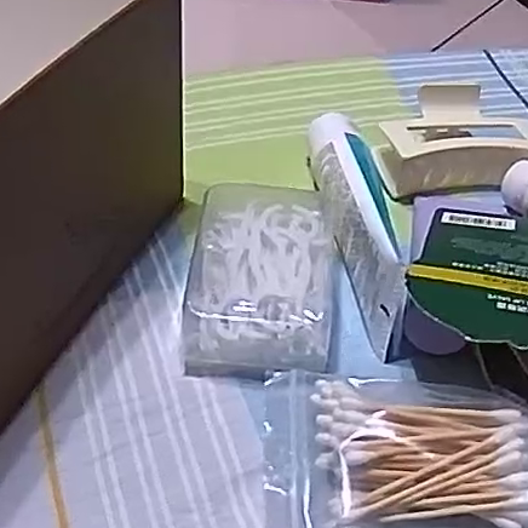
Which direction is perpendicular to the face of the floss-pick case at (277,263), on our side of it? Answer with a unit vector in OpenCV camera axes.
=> x=0.14, y=-0.71, z=-0.70
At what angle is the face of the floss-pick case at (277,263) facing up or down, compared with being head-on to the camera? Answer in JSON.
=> {"direction": "up", "degrees": 46}
